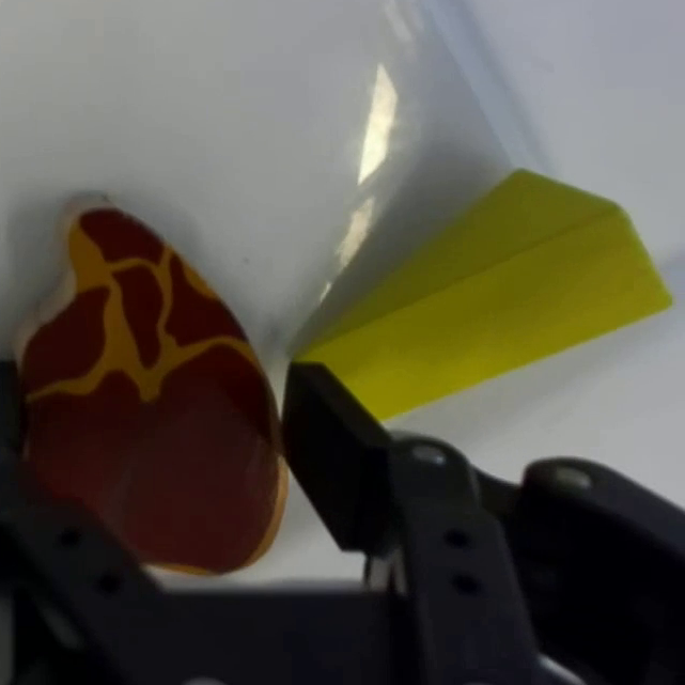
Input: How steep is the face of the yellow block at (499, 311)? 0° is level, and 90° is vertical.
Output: 27°
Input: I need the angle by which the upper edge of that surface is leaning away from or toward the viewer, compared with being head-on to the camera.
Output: Toward by 28°
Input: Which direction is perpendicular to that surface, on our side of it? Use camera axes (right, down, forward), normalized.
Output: x=0.03, y=0.50, z=-0.86
